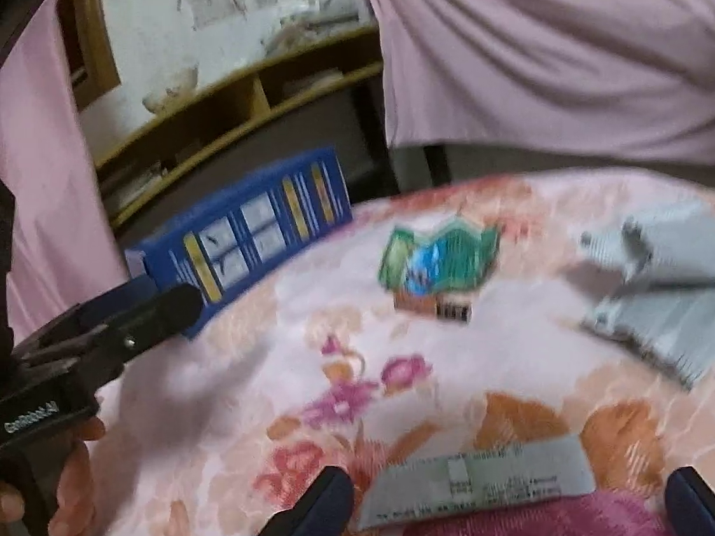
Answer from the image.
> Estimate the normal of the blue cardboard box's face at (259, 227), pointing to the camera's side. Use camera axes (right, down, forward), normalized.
x=0.65, y=0.09, z=-0.76
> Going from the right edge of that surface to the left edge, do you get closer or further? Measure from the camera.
closer
